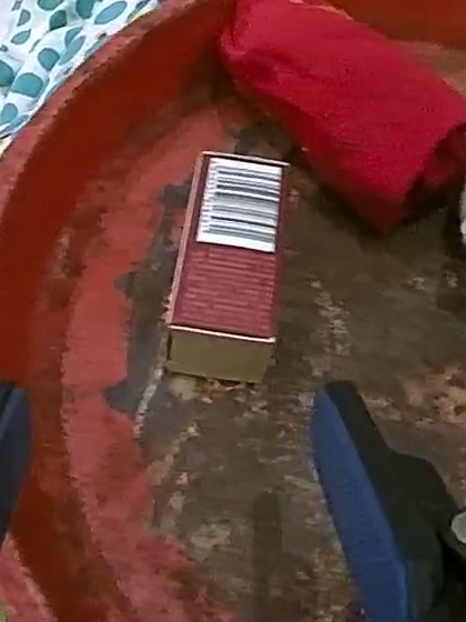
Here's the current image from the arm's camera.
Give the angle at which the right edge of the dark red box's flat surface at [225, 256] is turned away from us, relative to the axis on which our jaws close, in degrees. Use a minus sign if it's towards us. 0
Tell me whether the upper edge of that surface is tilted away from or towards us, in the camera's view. Away from us
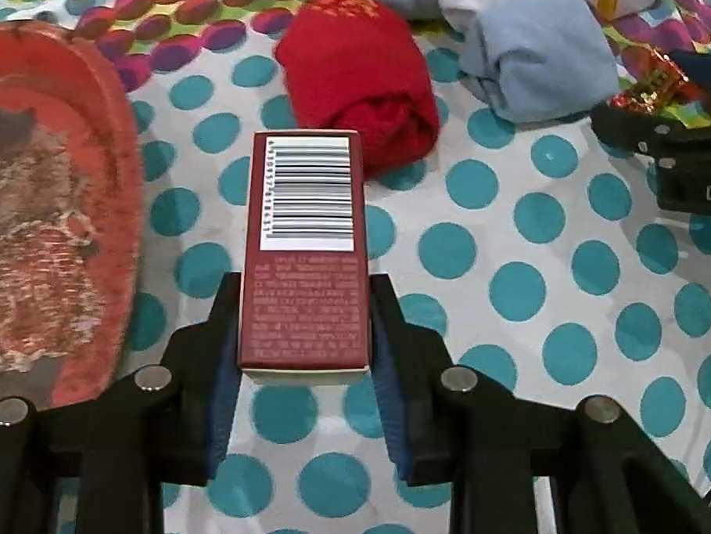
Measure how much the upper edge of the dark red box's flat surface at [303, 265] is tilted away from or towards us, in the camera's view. Away from us by 17°
